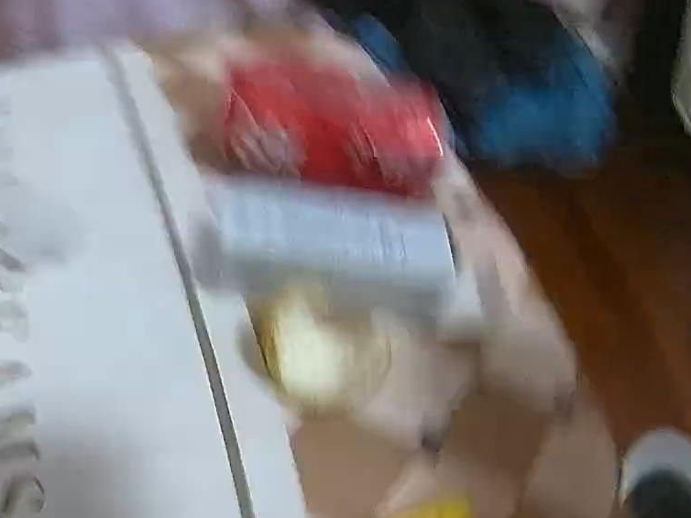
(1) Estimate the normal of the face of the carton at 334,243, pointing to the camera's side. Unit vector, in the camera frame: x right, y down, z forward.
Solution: (0.26, -0.62, -0.74)
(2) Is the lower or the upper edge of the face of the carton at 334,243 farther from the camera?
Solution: Upper
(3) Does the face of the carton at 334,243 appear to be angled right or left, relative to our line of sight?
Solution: Right
